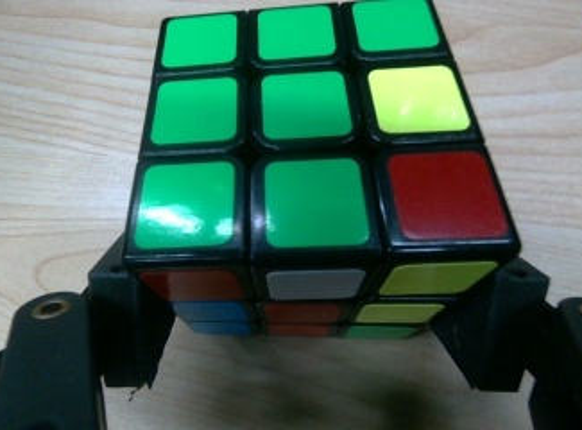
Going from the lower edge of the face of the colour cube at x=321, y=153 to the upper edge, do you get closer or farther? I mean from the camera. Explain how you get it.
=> Normal (right, down, forward): [-0.01, -0.45, -0.89]
Result: farther
